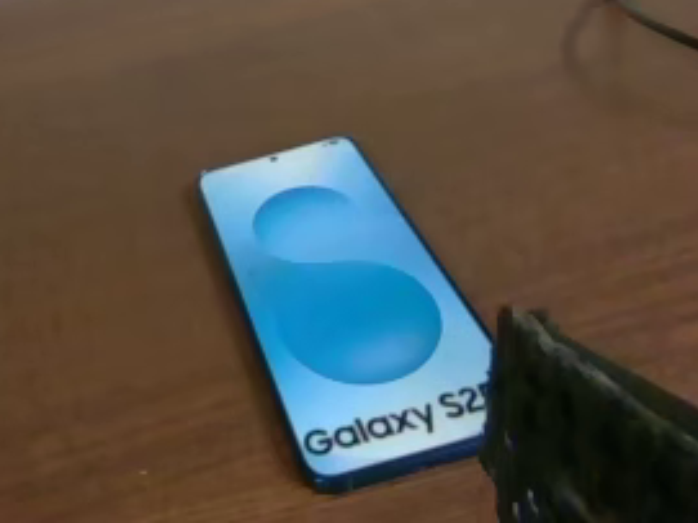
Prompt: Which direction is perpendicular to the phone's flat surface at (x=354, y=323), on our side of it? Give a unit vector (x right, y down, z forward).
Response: [-0.05, -0.69, -0.72]

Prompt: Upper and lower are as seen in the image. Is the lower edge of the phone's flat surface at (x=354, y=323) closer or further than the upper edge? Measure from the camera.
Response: closer

